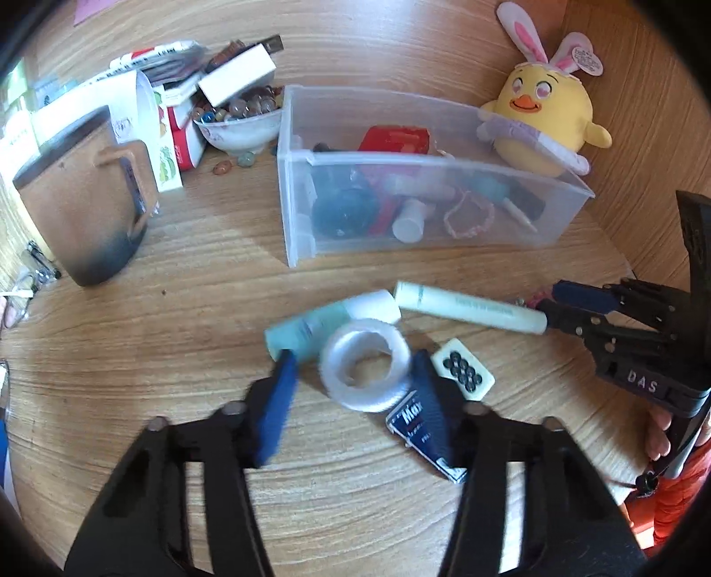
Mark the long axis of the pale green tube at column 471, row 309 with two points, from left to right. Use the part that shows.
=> column 394, row 293 and column 546, row 325
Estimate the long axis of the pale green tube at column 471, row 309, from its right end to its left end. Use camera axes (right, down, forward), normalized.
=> (-0.98, -0.21, 0.01)
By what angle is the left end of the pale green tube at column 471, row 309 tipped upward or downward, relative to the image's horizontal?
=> 12 degrees upward
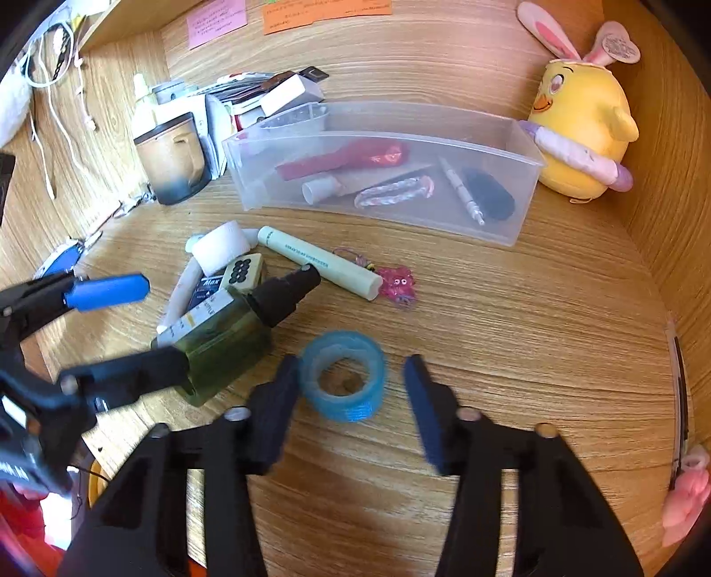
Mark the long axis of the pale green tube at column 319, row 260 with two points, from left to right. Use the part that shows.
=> column 259, row 231 and column 379, row 290
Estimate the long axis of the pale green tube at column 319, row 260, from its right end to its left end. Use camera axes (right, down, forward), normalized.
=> (-0.78, -0.41, 0.47)
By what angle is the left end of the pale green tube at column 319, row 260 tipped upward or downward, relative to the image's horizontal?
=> 26 degrees upward
